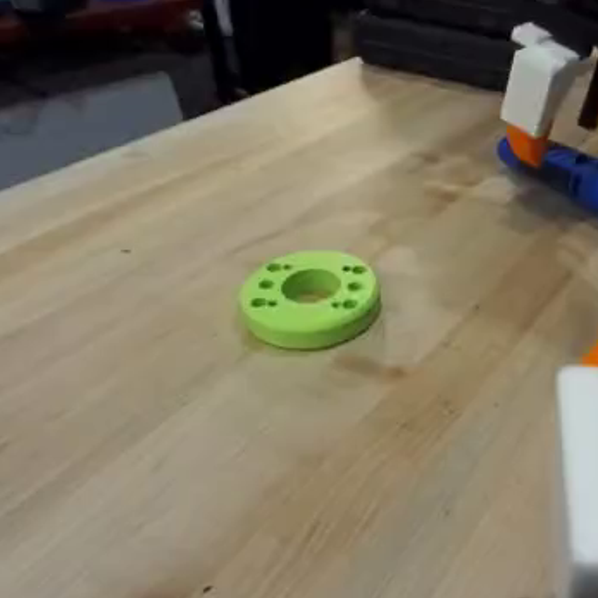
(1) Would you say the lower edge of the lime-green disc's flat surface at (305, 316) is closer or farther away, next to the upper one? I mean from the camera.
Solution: closer
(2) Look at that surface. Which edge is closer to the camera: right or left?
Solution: right
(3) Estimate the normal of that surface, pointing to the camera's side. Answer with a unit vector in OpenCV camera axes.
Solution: x=-0.15, y=-0.77, z=-0.62
